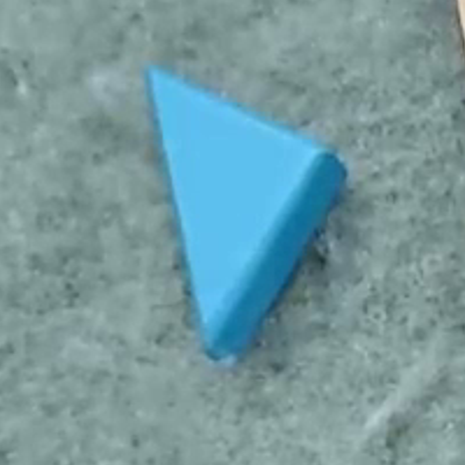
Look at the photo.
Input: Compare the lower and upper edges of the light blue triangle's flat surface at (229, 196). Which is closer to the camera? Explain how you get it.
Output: Normal (right, down, forward): x=-0.48, y=-0.39, z=-0.79
Result: the lower edge
